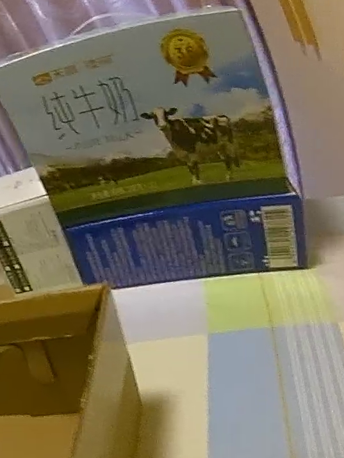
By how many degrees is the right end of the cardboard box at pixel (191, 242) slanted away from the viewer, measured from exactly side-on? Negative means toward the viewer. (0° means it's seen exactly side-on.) -3
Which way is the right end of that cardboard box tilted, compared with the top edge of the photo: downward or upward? Upward
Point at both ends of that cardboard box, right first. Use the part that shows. (308, 228) and (73, 263)
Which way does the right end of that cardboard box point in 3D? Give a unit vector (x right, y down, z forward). x=0.98, y=-0.21, z=-0.08
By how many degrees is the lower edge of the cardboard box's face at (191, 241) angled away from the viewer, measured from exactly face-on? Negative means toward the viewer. 27
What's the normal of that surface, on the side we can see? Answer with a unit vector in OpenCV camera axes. x=0.02, y=0.43, z=-0.90
